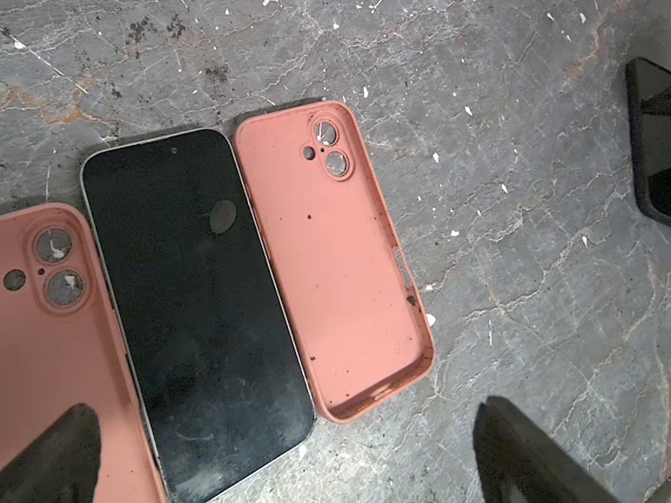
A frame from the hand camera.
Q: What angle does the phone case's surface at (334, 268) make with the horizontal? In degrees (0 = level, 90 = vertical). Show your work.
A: Normal (right, down, forward): [0.46, -0.14, -0.88]
Up: [0.47, -0.16, -0.87]
Result: 1°
